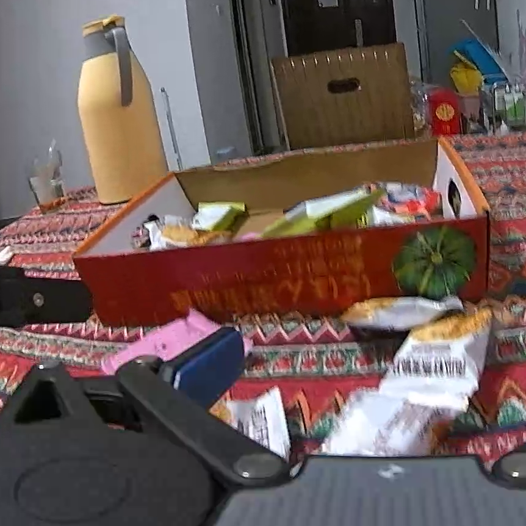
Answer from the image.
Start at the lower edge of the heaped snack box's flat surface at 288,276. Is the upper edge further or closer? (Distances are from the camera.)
Closer
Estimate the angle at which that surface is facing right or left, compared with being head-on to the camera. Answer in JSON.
{"direction": "left", "degrees": 10}
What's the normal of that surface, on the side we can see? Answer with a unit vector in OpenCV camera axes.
[-0.20, 0.52, -0.83]
